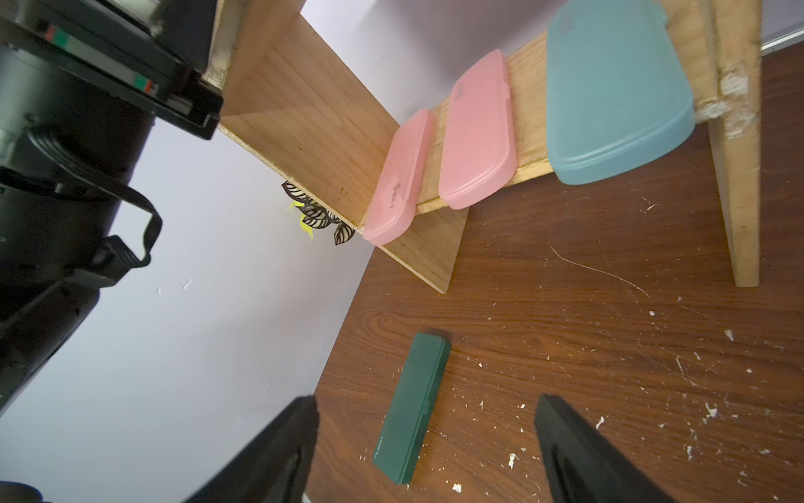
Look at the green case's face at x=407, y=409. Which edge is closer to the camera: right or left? Right.
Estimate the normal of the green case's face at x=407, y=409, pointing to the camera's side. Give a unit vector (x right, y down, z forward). [-0.71, -0.52, -0.47]
